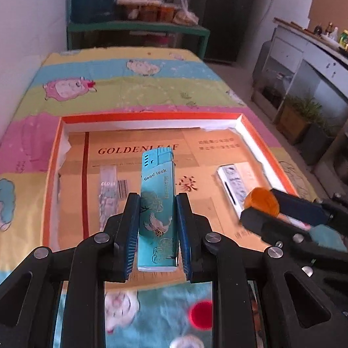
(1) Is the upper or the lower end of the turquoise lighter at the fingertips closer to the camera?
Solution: the lower end
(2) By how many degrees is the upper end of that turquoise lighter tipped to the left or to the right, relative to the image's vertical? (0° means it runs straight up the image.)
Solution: 0°
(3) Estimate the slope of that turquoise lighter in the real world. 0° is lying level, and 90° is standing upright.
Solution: 10°
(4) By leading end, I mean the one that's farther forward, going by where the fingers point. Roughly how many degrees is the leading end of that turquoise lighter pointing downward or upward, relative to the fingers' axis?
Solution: 39° upward
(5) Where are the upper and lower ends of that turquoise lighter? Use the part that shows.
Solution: column 156, row 147 and column 157, row 271
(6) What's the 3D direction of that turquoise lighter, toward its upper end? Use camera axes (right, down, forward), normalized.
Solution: [-0.05, -0.88, 0.46]
